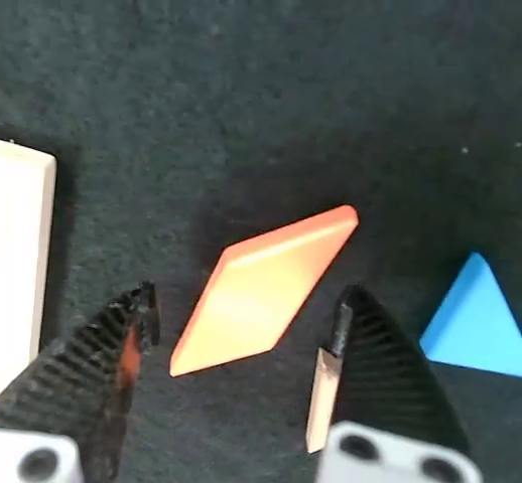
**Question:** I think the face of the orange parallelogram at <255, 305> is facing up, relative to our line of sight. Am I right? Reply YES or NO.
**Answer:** NO

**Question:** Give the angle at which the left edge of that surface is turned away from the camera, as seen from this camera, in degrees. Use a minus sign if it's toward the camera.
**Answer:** -5

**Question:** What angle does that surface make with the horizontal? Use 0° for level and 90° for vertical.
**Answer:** 2°

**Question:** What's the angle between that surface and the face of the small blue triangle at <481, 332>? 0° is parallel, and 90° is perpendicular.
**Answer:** 4°

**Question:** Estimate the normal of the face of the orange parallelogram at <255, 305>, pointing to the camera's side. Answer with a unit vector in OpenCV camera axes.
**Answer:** [0.08, 0.58, -0.81]

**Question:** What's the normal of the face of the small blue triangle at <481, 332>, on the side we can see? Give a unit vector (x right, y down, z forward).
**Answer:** [0.06, 0.52, -0.85]

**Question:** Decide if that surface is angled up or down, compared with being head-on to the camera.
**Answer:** down

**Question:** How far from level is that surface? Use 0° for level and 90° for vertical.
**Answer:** 2°

